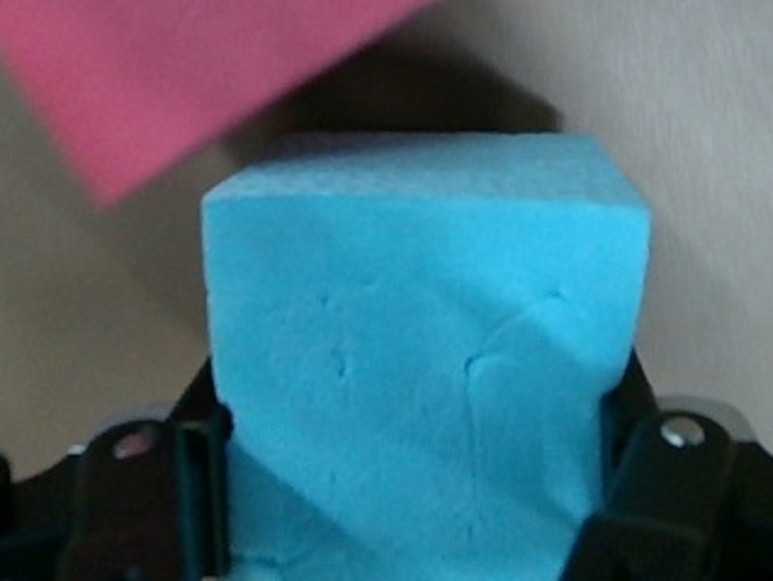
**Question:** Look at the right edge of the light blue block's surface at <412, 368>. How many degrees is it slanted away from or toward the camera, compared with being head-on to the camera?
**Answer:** toward by 2°

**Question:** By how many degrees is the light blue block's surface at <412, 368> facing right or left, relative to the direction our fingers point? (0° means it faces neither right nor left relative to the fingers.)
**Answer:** right by 2°

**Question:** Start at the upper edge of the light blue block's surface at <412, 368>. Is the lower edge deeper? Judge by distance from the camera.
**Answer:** yes

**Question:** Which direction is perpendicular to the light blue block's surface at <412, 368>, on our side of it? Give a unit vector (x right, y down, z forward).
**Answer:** (-0.06, 0.40, -0.92)

